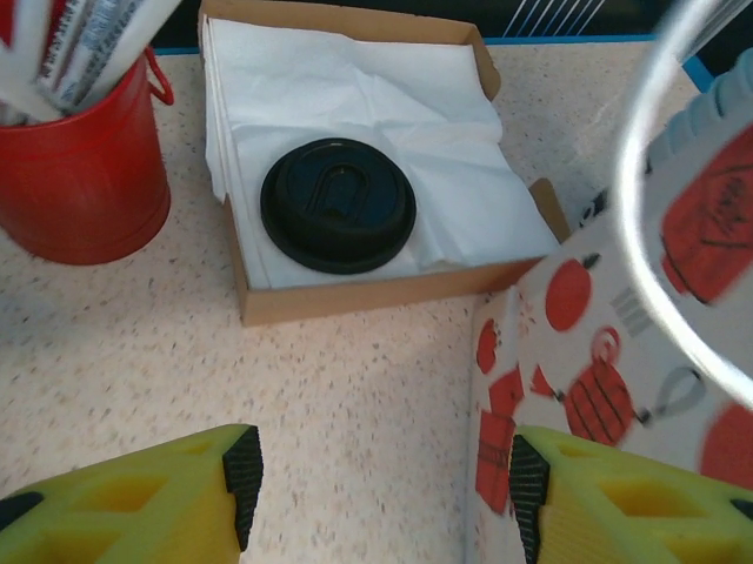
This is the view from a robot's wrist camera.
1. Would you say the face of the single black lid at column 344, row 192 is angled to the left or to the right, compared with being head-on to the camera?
Right.
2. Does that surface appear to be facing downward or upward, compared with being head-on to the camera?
Up.
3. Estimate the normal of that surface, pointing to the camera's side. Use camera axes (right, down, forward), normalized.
[0.18, -0.43, -0.88]
